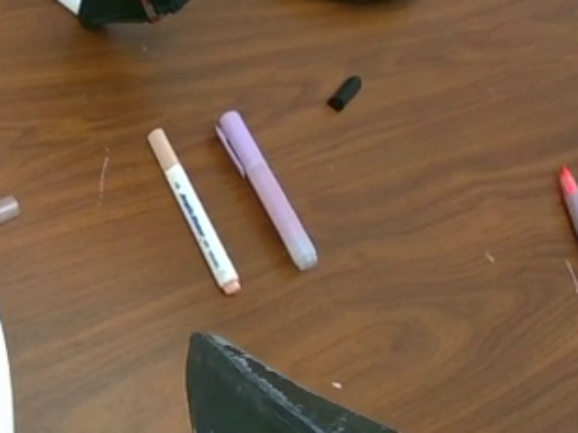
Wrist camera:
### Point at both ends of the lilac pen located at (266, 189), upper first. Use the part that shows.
(222, 114) and (312, 267)

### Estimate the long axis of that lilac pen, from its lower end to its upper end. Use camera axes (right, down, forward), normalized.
x=-0.47, y=-0.85, z=0.25

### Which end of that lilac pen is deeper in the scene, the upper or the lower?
upper

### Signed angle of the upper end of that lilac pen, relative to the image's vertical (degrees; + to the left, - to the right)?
30

